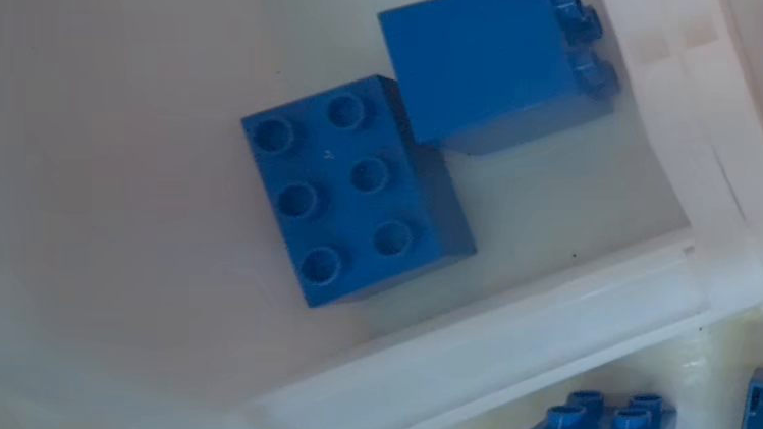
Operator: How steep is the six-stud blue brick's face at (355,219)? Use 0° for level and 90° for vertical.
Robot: 1 deg.
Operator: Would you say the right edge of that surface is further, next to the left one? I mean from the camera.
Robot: Nope.
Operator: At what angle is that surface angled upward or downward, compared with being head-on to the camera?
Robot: 0 deg.
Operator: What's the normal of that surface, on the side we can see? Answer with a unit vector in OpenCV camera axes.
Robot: [-0.48, -0.01, -0.88]
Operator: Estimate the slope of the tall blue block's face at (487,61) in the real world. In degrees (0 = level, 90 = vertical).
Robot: 1 deg.
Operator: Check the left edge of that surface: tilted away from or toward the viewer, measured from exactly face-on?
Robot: Away.
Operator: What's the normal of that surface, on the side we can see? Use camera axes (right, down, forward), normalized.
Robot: [-0.49, -0.01, -0.87]
